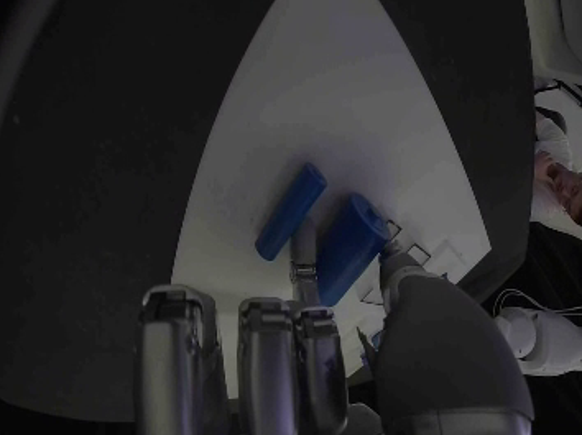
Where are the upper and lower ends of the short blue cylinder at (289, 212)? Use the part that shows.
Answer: (318, 170) and (262, 255)
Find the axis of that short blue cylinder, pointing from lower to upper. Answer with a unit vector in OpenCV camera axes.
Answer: x=0.59, y=-0.71, z=-0.40
